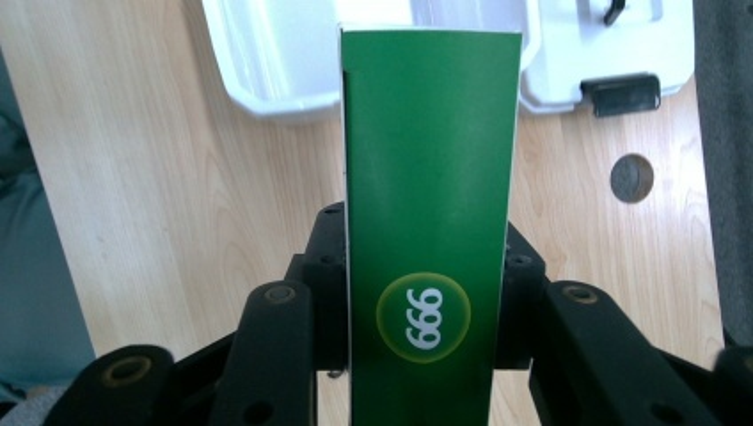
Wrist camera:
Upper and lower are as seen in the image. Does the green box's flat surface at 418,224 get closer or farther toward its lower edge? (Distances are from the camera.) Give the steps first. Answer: Normal (right, down, forward): (0.01, 0.24, -0.97)
Result: farther
